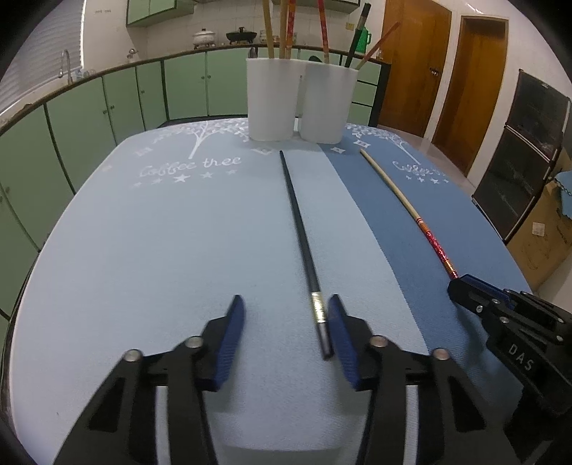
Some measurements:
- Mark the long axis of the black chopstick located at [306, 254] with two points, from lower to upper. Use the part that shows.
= [329, 358] and [280, 150]
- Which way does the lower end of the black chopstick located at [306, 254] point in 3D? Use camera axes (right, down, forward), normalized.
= x=0.13, y=0.72, z=-0.68
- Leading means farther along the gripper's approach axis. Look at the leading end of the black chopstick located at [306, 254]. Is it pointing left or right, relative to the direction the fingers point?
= left
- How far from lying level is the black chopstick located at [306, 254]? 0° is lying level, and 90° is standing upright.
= 1°
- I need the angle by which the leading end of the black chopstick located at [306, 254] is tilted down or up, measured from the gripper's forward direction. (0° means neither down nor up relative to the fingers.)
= 34° up
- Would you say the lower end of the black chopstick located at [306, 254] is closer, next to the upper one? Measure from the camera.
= yes
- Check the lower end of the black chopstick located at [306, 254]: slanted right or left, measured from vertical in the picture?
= right
